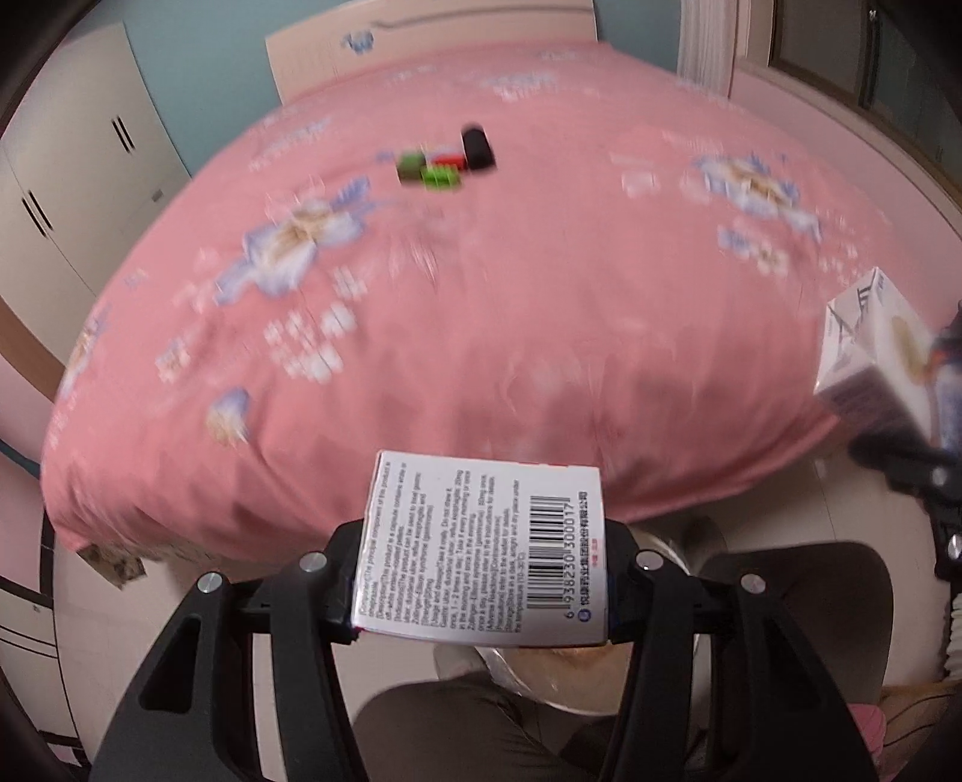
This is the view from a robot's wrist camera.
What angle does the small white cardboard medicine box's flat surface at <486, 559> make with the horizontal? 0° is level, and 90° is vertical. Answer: 12°.
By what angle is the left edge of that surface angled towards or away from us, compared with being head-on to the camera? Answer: 3° towards us.
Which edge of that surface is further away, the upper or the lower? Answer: The upper edge.
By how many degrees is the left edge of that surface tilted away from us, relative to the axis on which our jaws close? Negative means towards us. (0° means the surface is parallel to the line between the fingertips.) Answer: -2
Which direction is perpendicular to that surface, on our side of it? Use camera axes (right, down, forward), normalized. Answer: (0.04, -0.62, -0.78)
